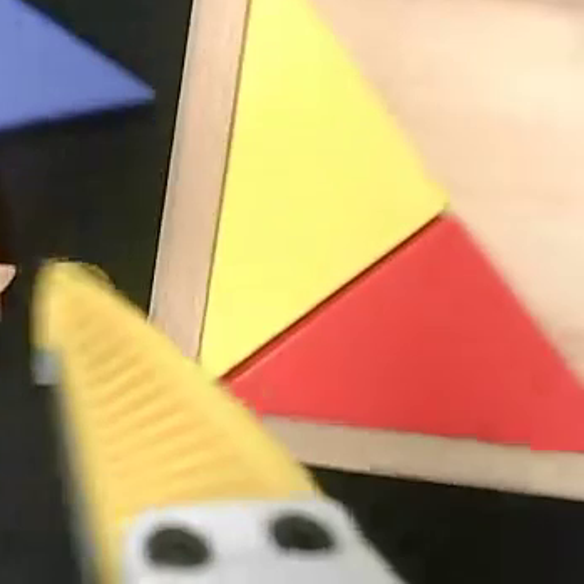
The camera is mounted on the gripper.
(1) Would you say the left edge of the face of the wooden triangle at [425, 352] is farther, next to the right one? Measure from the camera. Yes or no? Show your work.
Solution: Normal (right, down, forward): [0.34, 0.18, -0.92]
Result: no
